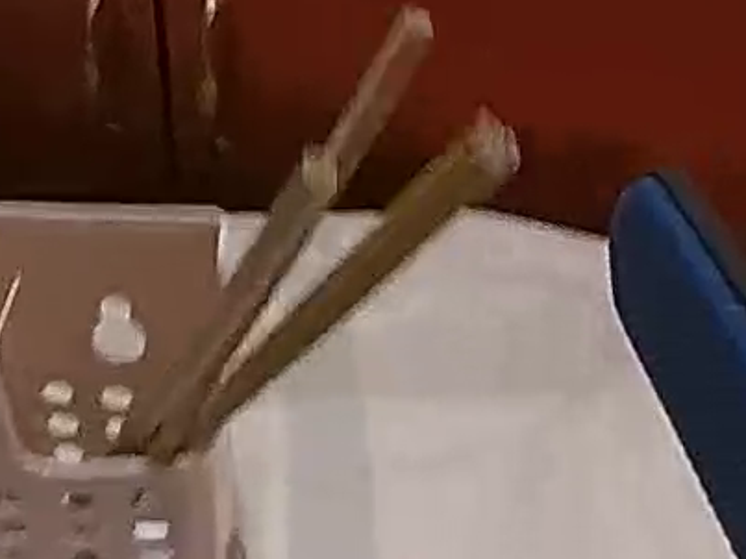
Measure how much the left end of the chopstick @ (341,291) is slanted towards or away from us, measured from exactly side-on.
Away by 48 degrees.
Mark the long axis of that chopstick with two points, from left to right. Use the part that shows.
(171,447) and (504,126)
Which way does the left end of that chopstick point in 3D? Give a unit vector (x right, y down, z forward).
(-0.51, 0.50, 0.70)
